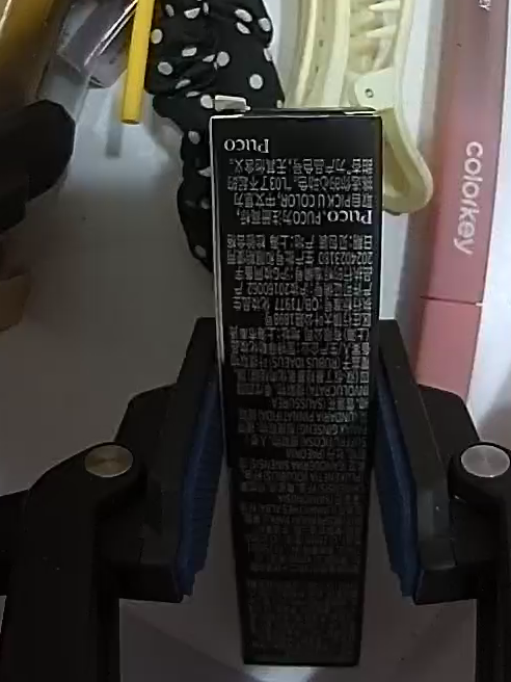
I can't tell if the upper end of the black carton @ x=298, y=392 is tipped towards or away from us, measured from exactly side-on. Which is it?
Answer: towards us
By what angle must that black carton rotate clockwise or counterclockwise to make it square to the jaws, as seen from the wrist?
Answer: turn it 1° clockwise
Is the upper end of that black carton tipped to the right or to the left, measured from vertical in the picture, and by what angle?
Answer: 1° to the left
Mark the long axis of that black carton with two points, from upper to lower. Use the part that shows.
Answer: x=294, y=112 and x=302, y=667
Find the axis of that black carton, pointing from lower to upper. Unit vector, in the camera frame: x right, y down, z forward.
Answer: (-0.03, -0.93, -0.37)
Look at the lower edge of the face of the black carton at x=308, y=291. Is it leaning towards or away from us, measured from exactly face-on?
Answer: away from us
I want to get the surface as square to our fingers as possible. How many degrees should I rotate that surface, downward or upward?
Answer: turn it 7° downward
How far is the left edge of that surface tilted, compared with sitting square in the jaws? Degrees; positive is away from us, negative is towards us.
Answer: 0
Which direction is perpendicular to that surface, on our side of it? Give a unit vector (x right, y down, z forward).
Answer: (-0.06, 0.39, -0.92)
